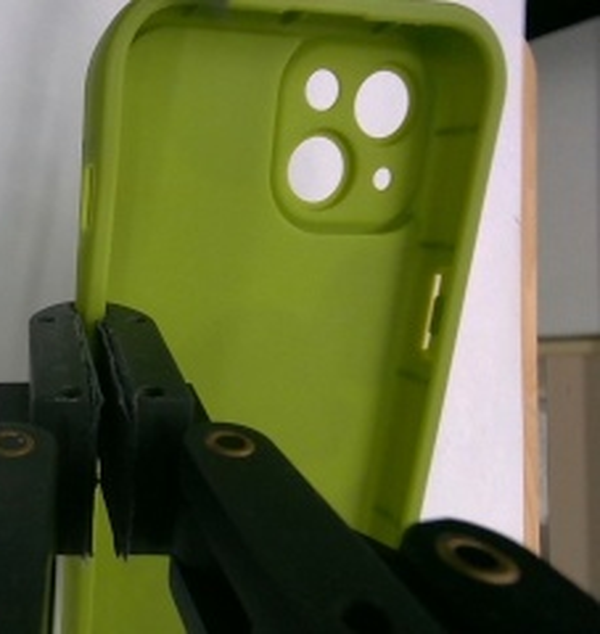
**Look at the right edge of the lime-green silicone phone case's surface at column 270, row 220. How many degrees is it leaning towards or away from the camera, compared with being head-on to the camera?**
away by 30°

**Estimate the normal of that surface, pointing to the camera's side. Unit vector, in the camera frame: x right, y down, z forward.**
[0.54, 0.21, -0.81]

